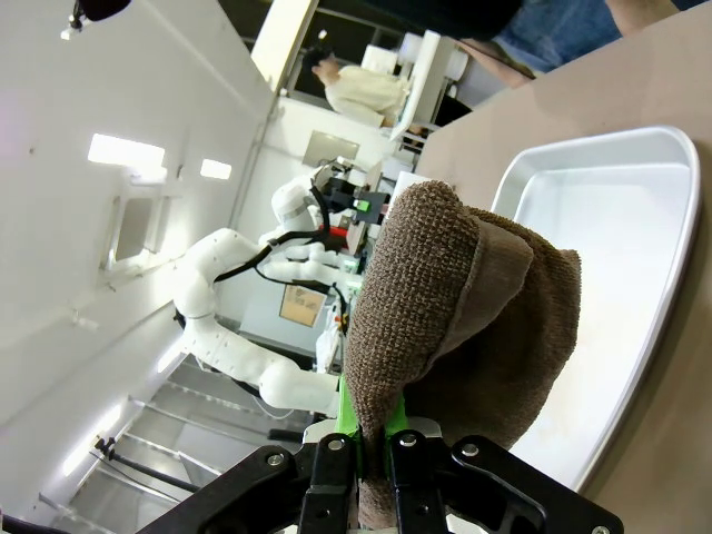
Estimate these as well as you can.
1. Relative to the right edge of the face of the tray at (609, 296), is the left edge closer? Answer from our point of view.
no
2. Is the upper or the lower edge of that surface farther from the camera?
the upper edge
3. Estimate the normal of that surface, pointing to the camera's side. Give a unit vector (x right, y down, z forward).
(-0.97, -0.25, 0.02)
